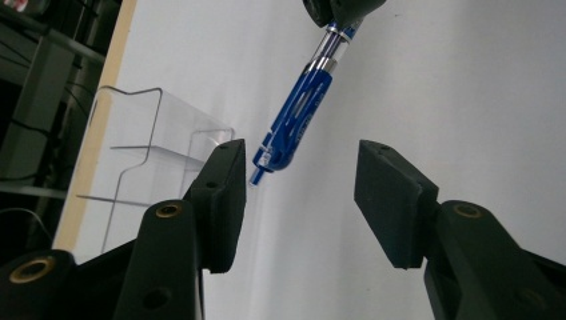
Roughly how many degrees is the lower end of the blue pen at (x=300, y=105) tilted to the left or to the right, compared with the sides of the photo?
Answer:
29 degrees to the left.
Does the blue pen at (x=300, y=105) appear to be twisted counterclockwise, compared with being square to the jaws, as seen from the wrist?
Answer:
Nope.
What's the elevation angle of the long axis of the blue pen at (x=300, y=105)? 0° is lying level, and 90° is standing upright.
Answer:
7 degrees.
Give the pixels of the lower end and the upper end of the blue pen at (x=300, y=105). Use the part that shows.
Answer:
(x=256, y=187) and (x=350, y=14)
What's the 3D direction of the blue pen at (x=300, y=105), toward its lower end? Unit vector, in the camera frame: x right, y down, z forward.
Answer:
[-0.48, 0.86, 0.17]
